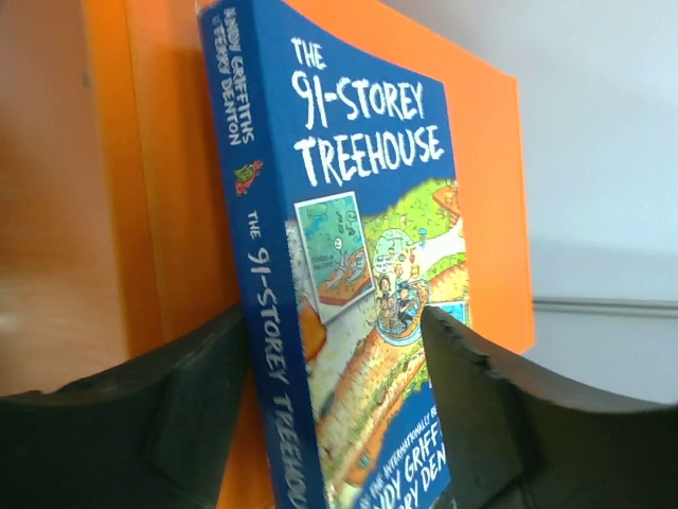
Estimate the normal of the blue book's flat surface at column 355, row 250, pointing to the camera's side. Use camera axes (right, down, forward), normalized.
(0.76, -0.03, -0.65)
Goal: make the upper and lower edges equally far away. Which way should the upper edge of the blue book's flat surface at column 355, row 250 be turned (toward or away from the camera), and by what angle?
Turn it 3 degrees toward the camera.
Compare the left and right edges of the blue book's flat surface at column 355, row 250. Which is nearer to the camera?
Left.
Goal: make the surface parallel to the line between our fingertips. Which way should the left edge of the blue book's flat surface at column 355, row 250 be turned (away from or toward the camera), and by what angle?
Turn it 49 degrees away from the camera.
